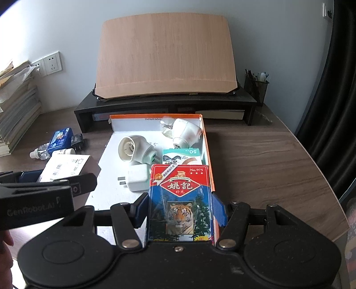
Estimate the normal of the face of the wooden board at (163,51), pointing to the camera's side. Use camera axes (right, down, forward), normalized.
[0.05, 0.10, -0.99]
